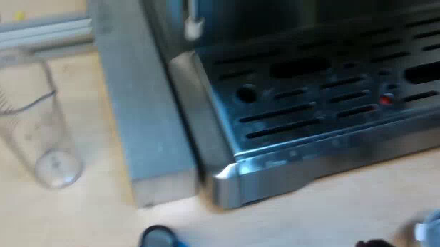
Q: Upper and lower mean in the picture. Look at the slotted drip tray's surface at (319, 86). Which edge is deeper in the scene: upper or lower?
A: the upper edge
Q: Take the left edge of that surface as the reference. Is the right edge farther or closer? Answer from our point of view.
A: farther
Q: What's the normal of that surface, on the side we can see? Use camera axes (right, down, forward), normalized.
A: [0.08, -0.60, -0.80]
